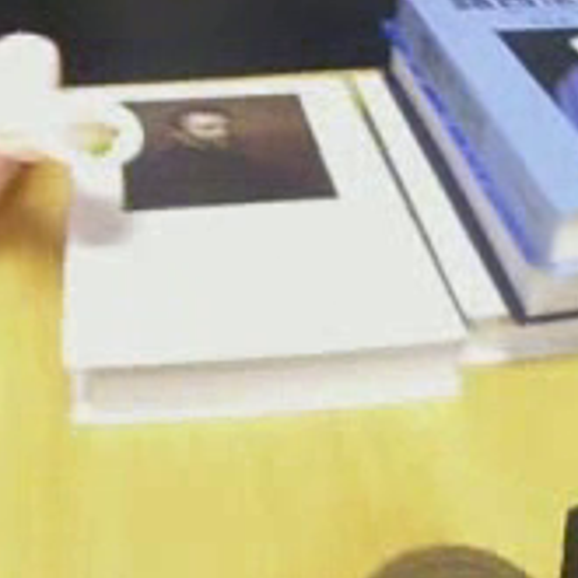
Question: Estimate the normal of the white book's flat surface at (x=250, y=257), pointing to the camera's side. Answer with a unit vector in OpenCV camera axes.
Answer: [-0.01, -0.78, -0.62]

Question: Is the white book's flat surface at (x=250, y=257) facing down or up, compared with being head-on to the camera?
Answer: up

